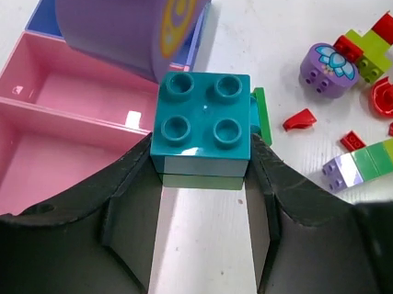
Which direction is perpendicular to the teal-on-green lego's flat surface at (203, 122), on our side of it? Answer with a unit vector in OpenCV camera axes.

[-0.05, -0.28, -0.96]

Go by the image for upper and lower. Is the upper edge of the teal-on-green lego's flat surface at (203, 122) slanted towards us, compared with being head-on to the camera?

No

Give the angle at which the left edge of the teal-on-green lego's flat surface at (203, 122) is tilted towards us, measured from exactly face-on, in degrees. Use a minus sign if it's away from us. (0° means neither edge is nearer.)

-2

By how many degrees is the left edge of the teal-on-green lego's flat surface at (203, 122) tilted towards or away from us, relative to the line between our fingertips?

0°

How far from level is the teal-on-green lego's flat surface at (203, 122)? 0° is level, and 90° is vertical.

7°

